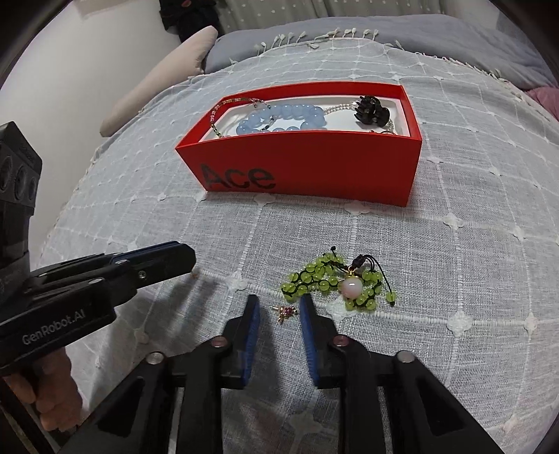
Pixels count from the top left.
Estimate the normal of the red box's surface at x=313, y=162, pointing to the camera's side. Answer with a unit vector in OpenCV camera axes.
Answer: [-0.31, 0.83, -0.47]
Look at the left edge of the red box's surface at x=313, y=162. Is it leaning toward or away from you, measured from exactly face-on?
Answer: away from me
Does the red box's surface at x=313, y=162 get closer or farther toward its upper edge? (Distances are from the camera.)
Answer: closer
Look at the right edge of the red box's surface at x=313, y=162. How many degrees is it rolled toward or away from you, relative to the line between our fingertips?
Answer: 18 deg toward me
